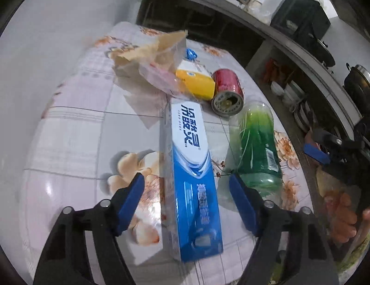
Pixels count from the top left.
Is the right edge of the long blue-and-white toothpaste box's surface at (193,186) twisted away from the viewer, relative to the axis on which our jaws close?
Yep.
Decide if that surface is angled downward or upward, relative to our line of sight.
Upward.
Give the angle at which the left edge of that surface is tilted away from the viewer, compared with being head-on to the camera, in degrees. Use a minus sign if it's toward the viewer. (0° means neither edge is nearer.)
-24
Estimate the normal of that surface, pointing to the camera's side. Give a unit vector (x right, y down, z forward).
x=0.34, y=-0.52, z=-0.78
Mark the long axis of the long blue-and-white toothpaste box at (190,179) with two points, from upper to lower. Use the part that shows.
(182,96) and (198,260)
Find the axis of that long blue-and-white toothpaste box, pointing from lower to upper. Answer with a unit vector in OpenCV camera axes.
x=-0.07, y=-0.85, z=0.52
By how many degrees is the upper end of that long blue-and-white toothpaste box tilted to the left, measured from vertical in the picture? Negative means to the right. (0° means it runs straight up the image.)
5
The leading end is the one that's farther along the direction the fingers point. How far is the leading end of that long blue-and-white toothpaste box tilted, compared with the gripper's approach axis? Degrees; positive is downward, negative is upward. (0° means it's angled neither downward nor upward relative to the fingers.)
-42
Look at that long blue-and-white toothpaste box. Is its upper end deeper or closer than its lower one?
Deeper.
